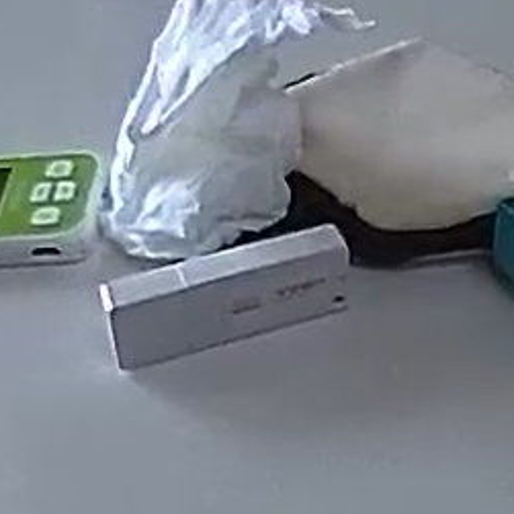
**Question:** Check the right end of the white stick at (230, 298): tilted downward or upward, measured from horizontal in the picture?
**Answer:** Up

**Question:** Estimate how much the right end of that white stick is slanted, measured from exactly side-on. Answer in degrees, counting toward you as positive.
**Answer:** -9

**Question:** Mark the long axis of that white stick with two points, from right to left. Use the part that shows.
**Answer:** (352, 263) and (109, 335)

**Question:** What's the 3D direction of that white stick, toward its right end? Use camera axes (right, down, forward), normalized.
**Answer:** [0.95, -0.25, 0.19]

